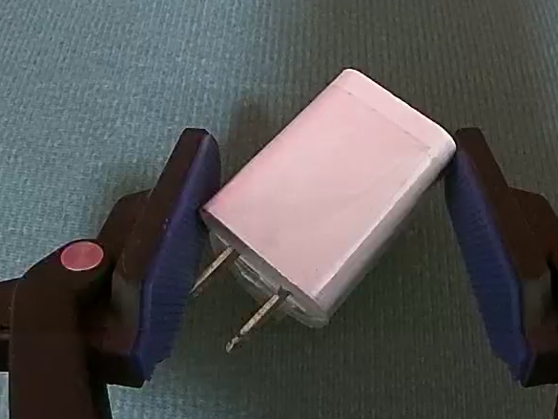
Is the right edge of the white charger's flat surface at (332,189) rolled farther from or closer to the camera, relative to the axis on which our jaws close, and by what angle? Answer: 0°
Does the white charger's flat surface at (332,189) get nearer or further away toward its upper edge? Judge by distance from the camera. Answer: Further away
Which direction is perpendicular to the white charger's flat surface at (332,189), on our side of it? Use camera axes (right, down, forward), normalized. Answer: [-0.07, -0.33, -0.94]
